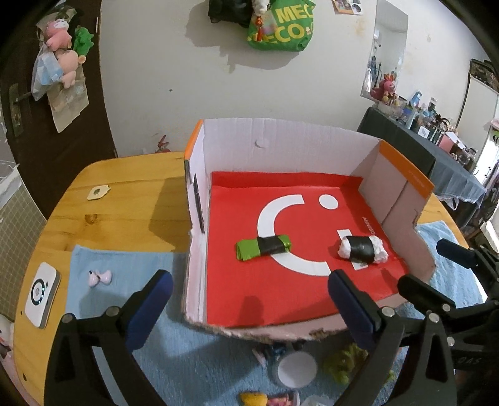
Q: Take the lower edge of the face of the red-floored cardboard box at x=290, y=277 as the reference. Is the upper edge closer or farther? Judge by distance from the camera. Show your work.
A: Normal (right, down, forward): [0.06, -0.75, -0.66]
Result: Farther.
